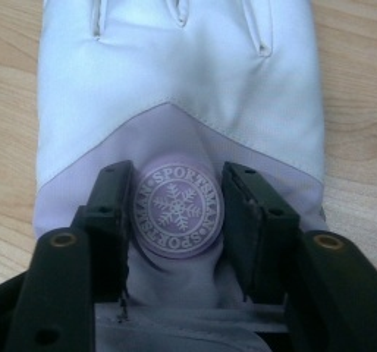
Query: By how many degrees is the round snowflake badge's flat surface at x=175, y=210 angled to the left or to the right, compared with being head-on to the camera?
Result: 6° right
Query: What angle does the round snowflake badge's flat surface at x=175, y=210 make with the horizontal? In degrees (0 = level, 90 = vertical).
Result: 14°
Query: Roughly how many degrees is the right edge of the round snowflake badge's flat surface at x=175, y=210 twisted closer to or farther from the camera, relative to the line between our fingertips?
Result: 0°
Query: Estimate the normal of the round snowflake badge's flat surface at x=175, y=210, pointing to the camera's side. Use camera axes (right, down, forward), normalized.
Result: (0.14, -0.15, -0.98)
